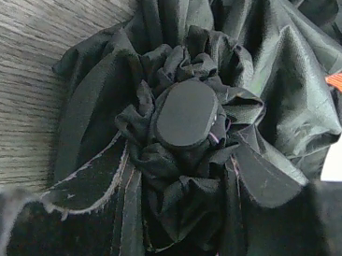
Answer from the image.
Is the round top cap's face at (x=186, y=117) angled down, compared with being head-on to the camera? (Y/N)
N
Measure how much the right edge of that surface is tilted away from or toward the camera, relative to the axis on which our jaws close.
5 degrees toward
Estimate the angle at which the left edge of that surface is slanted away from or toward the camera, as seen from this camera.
6 degrees away
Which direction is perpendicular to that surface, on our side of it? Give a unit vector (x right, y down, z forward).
[-0.12, -0.56, -0.82]
